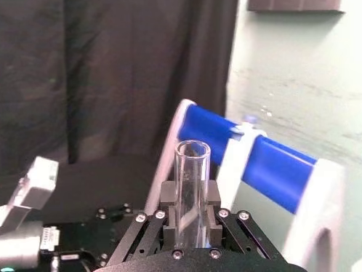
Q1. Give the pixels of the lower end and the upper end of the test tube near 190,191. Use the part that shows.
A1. 190,248 and 190,140

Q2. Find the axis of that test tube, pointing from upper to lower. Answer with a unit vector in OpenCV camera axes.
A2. x=0.01, y=0.96, z=0.29

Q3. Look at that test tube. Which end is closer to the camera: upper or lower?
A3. Upper.

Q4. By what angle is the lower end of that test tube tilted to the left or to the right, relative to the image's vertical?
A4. 0°.

